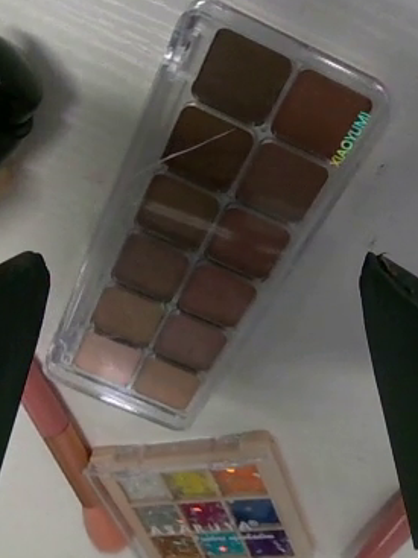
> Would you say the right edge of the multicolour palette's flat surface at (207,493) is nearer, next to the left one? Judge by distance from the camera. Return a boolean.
True
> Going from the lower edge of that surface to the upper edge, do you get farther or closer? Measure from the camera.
Closer.
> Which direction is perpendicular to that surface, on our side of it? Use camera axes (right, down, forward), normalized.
[-0.16, 0.56, -0.81]
